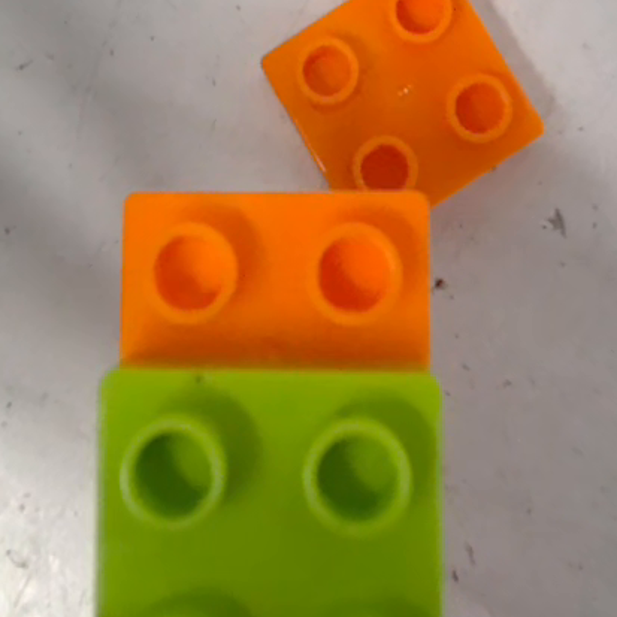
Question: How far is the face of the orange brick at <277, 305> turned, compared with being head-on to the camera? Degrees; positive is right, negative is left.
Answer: -2

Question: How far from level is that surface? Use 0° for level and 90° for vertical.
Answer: 2°

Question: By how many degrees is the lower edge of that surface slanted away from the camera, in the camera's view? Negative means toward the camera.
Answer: 6

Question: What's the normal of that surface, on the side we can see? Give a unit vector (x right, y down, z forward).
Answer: (0.00, 0.11, -0.99)

